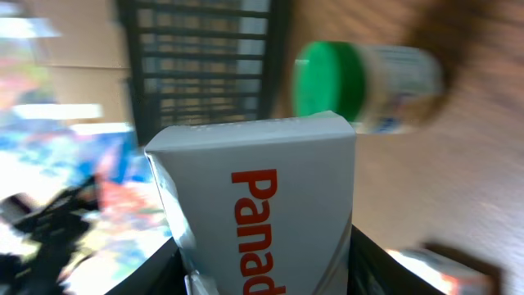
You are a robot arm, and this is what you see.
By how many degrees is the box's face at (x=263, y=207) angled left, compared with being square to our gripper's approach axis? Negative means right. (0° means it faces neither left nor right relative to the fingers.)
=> -3
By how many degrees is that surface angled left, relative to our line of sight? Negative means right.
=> -4
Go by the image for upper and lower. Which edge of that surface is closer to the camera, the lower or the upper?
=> The upper edge.
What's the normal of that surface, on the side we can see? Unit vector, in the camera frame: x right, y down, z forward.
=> x=0.06, y=0.30, z=-0.95
